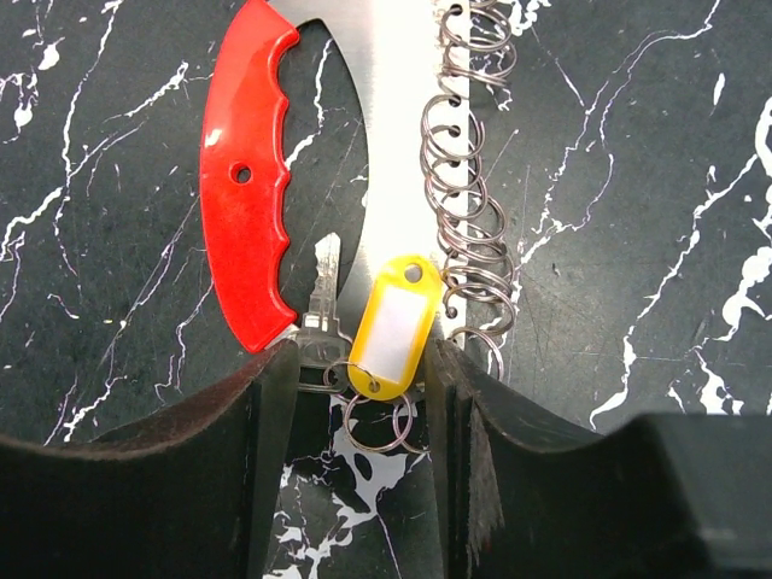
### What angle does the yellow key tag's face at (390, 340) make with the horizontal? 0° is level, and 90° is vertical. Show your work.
Normal (right, down, forward): x=-0.05, y=0.04, z=-1.00
Up: x=-0.03, y=0.02, z=-1.00
Result: 2 degrees.

